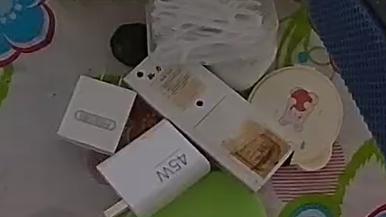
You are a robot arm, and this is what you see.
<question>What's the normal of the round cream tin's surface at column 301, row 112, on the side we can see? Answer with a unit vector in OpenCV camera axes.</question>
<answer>[0.18, -0.17, -0.97]</answer>
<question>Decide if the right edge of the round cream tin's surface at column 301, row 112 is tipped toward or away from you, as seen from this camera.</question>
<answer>away</answer>
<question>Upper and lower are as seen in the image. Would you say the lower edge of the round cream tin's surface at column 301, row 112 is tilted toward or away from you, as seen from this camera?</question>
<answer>toward</answer>
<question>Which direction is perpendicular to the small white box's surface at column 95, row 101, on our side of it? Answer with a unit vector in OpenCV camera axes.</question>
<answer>[0.19, -0.19, -0.96]</answer>
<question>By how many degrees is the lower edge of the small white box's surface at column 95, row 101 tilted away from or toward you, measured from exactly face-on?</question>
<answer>11 degrees toward</answer>
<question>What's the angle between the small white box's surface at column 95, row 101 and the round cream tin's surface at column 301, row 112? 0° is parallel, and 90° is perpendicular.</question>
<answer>1 degree</answer>
